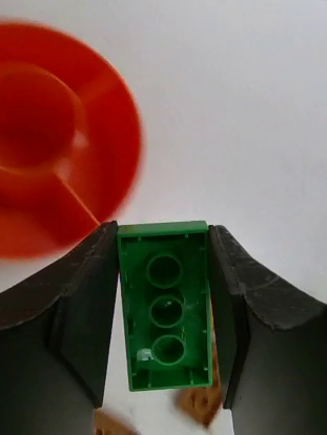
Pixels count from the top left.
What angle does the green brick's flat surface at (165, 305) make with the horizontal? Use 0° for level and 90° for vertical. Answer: 30°
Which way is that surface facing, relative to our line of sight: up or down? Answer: down
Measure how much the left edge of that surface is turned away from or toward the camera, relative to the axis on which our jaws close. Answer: toward the camera by 4°
